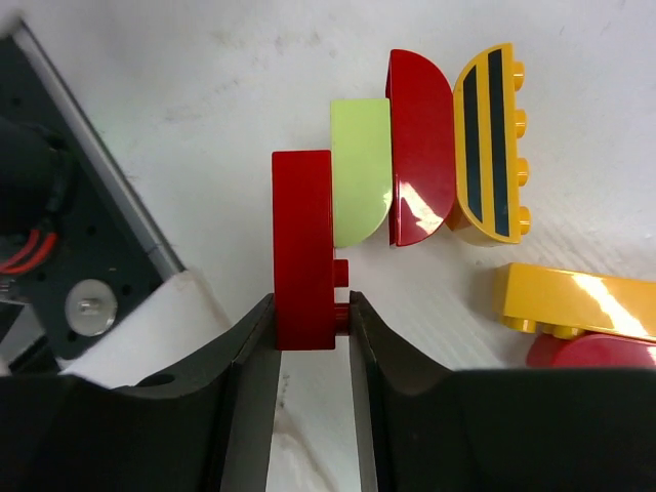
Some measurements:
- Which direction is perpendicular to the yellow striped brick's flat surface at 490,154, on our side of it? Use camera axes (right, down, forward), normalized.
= x=-0.05, y=-0.03, z=-1.00
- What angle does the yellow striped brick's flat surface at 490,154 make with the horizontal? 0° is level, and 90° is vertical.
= 12 degrees
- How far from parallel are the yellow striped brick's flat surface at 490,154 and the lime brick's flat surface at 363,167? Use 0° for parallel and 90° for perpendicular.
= 1 degree
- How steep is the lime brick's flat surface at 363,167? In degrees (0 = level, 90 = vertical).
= 11 degrees
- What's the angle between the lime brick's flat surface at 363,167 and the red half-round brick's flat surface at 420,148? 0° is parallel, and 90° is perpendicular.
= 2 degrees
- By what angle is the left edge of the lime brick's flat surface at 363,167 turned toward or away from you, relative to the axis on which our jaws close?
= away from me by 3 degrees
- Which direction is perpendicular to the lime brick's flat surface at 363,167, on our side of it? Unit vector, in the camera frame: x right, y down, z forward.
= x=-0.06, y=-0.04, z=-1.00
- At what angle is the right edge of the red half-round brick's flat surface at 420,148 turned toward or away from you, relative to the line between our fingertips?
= toward me by 5 degrees
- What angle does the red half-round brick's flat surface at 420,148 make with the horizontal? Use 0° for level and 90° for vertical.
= 10 degrees
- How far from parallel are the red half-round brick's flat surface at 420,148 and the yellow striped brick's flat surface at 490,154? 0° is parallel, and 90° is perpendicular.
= 3 degrees
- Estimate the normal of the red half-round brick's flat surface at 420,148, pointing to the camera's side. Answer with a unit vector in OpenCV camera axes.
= x=-0.10, y=-0.04, z=-0.99
